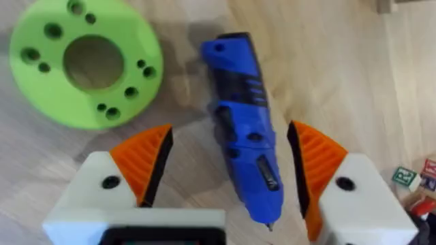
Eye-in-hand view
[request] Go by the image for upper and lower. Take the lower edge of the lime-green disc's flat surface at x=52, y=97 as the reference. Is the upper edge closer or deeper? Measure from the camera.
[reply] Closer.
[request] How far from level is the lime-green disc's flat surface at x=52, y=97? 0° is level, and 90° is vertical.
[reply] 2 degrees.
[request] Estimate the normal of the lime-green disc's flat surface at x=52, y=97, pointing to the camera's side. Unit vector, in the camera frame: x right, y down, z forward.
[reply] x=0.44, y=0.34, z=-0.83
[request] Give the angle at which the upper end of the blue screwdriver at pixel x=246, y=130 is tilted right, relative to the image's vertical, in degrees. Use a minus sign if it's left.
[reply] -12
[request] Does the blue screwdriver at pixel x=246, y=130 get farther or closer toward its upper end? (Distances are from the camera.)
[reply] Closer.
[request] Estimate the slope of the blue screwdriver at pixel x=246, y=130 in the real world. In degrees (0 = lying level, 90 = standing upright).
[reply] 2 degrees.
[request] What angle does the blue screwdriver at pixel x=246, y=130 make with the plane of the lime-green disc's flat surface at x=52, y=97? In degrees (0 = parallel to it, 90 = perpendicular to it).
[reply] 3 degrees.
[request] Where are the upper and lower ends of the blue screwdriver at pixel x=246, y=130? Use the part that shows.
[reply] x=226, y=33 and x=267, y=231
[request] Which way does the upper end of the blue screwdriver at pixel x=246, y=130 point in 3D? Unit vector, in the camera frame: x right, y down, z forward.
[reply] x=-0.22, y=-0.88, z=-0.41
